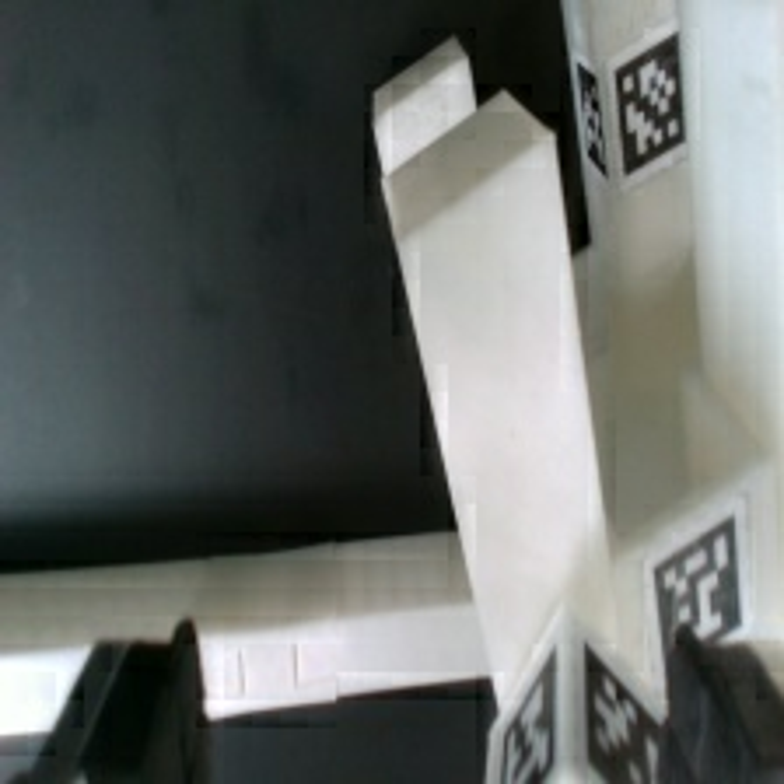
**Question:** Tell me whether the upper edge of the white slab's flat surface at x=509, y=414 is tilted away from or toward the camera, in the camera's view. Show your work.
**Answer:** Normal (right, down, forward): [0.10, 0.41, -0.91]
Result: Toward the camera.

